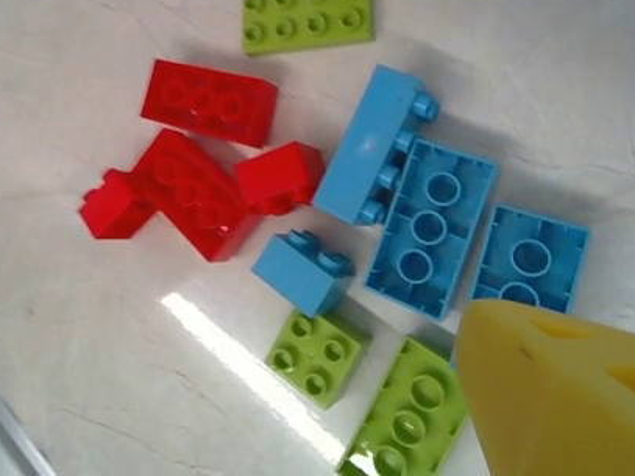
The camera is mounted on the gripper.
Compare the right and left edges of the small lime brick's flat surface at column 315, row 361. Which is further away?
left
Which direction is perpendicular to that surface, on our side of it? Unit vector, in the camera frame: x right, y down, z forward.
x=-0.30, y=0.02, z=-0.95
